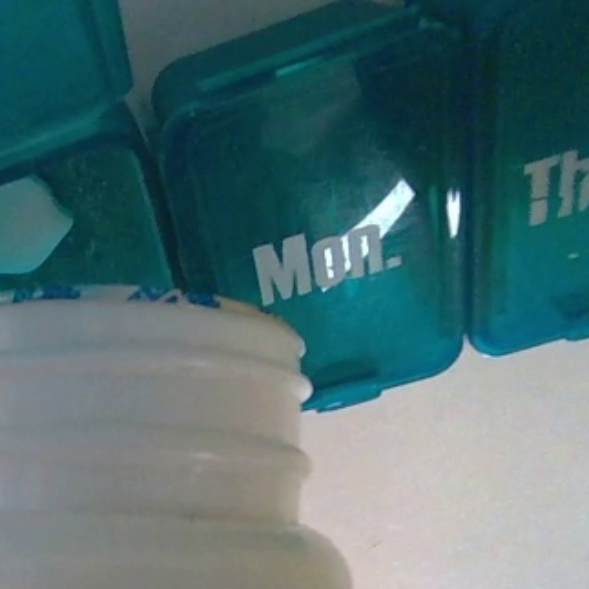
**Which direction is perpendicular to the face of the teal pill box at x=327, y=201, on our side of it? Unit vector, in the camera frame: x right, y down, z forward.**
x=0.30, y=0.42, z=-0.85

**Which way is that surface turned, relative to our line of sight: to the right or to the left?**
To the right.

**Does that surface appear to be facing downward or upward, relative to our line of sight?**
Downward.

